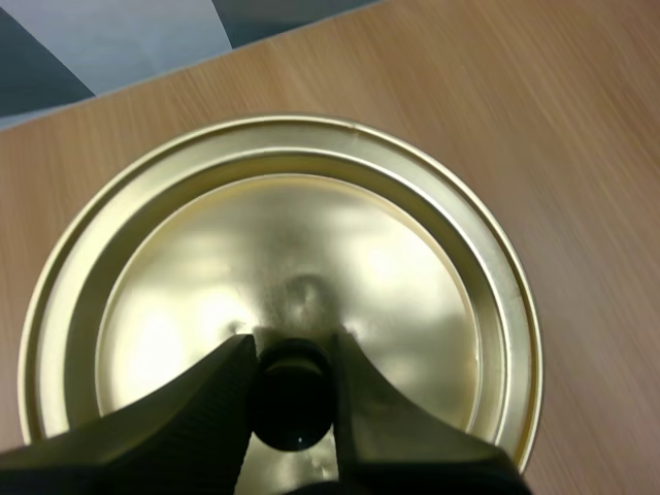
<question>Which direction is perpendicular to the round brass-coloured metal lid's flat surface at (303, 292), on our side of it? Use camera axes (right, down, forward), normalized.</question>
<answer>x=0.03, y=-0.12, z=-0.99</answer>
